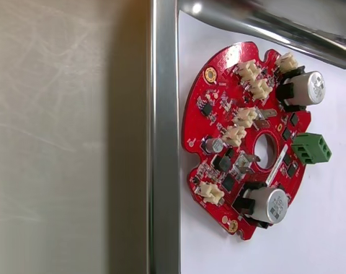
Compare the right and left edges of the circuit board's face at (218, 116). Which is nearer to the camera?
The left edge.
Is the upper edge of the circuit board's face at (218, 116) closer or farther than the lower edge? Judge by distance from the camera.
Farther.
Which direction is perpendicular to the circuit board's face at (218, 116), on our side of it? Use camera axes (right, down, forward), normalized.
(0.50, -0.13, -0.85)
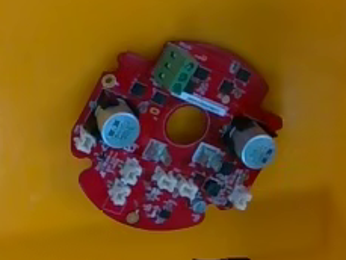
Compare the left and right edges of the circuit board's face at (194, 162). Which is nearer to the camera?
The left edge.
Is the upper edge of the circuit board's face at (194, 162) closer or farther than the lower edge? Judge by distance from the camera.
Closer.
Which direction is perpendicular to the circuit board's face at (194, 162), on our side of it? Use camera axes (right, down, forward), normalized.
(0.32, 0.45, -0.83)
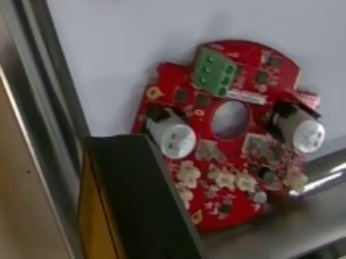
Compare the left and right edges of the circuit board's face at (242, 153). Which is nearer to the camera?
The left edge.
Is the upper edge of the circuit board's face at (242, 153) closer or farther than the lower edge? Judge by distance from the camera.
Closer.
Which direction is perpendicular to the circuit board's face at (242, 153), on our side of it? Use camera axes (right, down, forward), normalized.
(0.45, 0.47, -0.76)
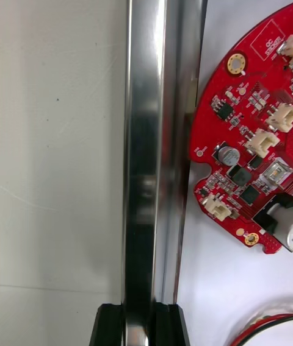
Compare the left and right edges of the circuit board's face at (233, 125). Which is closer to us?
The left edge.
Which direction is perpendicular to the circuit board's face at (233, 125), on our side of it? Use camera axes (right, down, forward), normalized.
(0.09, 0.27, -0.96)
